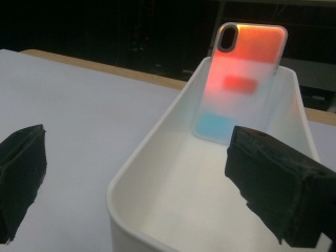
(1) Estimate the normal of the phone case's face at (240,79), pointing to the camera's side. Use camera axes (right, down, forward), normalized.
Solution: (-0.07, 0.19, -0.98)
